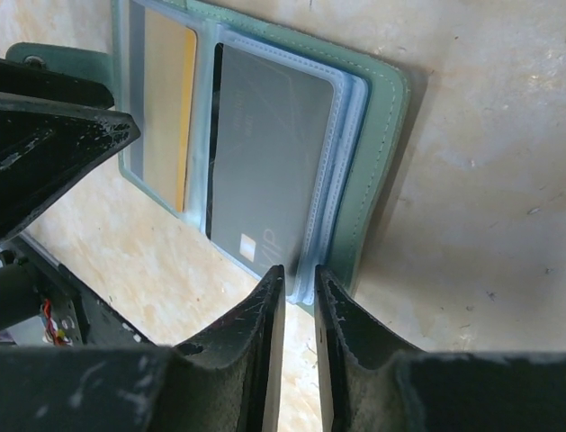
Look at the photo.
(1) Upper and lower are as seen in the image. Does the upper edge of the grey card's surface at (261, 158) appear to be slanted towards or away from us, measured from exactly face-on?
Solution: Towards
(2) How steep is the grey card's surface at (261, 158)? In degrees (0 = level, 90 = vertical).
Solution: 2 degrees
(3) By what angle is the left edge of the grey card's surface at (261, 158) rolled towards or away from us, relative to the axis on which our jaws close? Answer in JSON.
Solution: {"direction": "away", "degrees": 38}
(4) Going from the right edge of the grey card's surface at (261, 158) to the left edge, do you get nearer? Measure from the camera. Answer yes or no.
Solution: No
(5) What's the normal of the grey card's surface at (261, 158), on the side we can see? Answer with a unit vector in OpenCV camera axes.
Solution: (-0.66, 0.28, -0.70)
